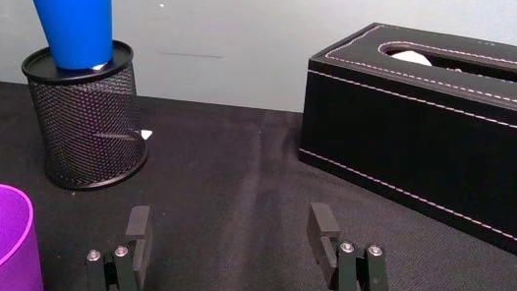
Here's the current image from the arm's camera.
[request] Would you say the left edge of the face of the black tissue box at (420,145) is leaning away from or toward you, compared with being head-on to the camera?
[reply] Away.
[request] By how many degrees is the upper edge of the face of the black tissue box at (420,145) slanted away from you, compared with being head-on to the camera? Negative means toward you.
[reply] -29
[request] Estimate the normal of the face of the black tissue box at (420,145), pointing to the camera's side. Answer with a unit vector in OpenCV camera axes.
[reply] [-0.58, 0.46, -0.68]
